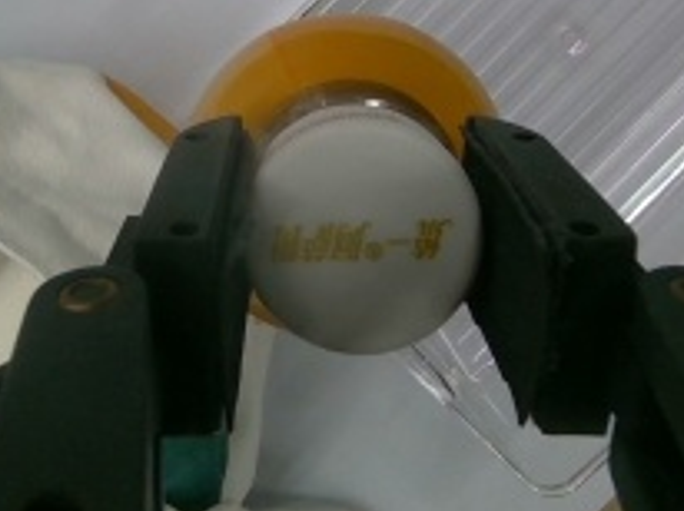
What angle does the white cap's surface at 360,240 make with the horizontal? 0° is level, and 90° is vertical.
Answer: 5 deg.
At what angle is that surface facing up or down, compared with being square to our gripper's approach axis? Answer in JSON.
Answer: {"direction": "up", "degrees": 11}
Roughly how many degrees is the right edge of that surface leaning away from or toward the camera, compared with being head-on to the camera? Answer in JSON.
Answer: {"direction": "away", "degrees": 6}
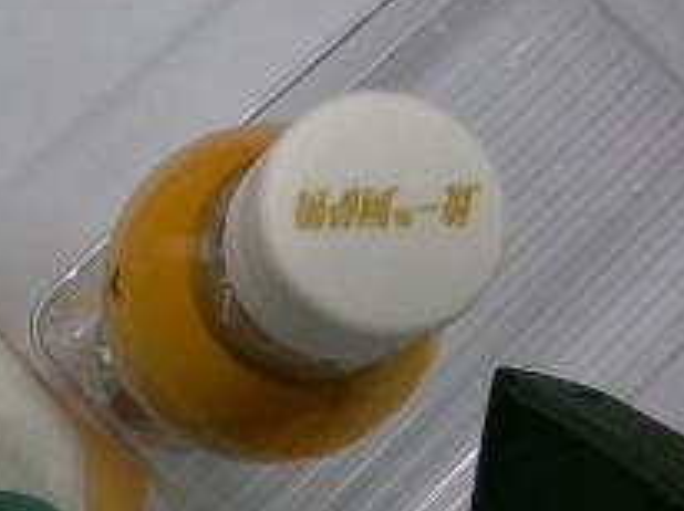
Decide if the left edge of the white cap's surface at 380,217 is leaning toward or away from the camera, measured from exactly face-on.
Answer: Toward.
